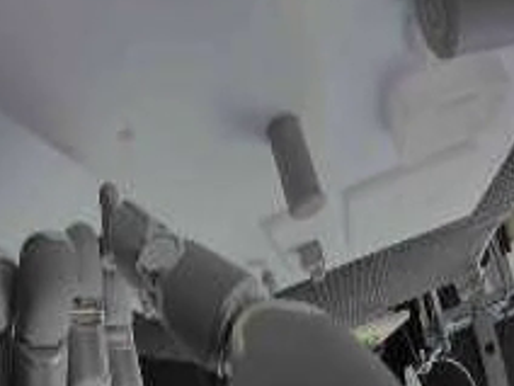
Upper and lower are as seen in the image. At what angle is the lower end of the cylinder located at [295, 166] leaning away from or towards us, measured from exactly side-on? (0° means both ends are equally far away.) towards by 35°
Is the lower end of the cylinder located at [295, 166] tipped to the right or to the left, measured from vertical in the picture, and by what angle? right by 17°
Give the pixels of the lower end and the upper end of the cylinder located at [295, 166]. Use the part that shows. [310, 216] and [279, 116]
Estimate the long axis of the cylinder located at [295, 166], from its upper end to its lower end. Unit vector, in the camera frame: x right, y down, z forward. x=0.24, y=0.81, z=-0.54
